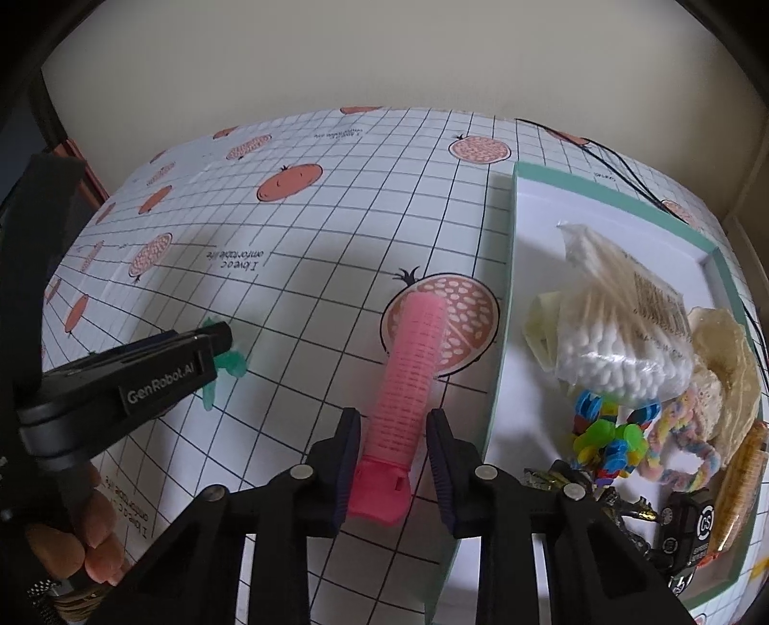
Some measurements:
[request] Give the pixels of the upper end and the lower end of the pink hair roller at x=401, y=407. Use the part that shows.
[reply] x=428, y=292 and x=371, y=520
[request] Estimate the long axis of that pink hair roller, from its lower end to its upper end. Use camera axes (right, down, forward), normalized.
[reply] [0.25, -0.81, 0.53]
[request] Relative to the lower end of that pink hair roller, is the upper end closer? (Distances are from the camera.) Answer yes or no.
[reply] No.
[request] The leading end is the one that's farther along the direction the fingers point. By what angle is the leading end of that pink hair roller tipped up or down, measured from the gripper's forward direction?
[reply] Up by 47°.
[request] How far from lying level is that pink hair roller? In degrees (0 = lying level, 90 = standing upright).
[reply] 3°.
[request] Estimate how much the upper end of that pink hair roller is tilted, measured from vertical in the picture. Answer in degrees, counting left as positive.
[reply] -14
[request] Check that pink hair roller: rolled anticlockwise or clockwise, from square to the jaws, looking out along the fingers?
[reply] Clockwise.
